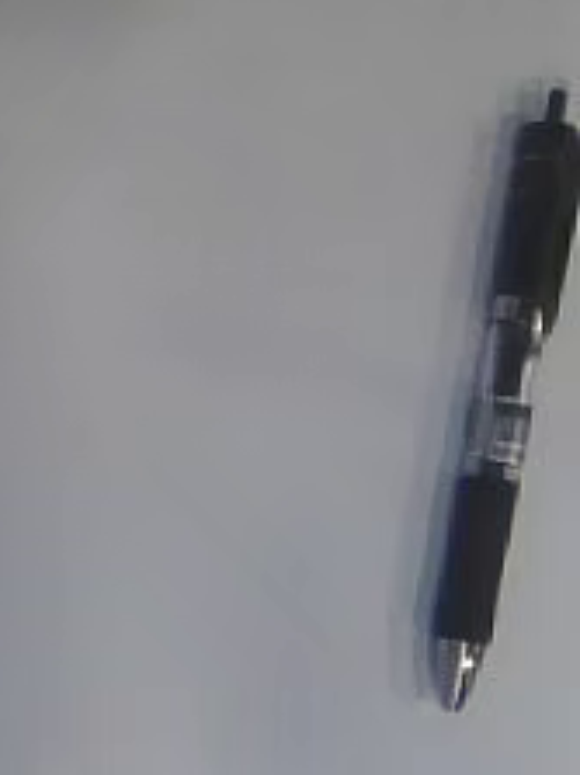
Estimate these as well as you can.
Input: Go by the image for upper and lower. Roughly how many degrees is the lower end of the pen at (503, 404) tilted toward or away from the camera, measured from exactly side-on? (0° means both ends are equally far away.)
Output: 8° toward the camera
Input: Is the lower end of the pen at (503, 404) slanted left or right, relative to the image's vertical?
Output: left
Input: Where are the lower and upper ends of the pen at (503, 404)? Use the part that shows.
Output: (446, 709) and (561, 91)
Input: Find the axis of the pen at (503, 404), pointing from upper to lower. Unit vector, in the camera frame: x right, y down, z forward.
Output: x=-0.18, y=0.98, z=-0.13
